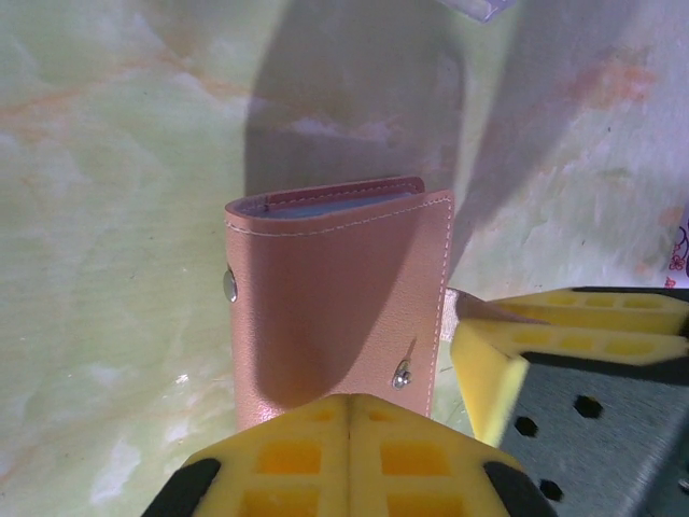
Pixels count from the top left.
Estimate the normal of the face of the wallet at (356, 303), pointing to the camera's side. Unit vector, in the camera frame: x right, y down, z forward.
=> x=0.72, y=0.23, z=-0.65
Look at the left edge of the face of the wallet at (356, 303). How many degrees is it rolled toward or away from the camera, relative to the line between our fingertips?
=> 47 degrees toward the camera.
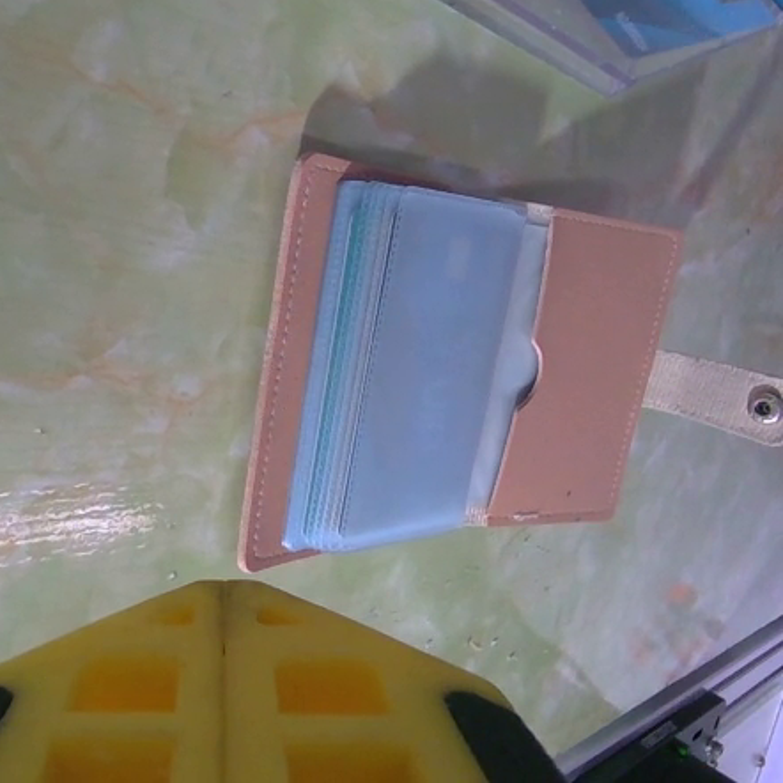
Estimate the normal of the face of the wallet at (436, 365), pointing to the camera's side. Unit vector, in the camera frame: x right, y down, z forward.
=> x=0.72, y=0.26, z=-0.64
